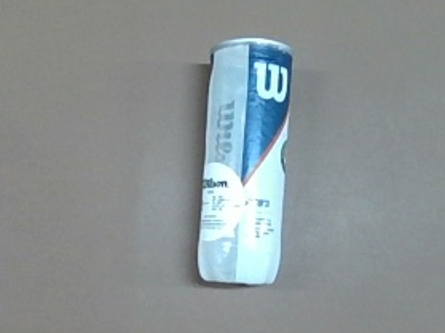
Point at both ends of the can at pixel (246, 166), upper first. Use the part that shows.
(256, 39) and (236, 283)
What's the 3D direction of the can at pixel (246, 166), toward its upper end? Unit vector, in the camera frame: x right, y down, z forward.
(0.07, -0.99, 0.15)
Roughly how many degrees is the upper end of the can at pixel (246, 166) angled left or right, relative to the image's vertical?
5° right
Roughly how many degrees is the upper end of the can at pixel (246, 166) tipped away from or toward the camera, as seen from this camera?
9° away
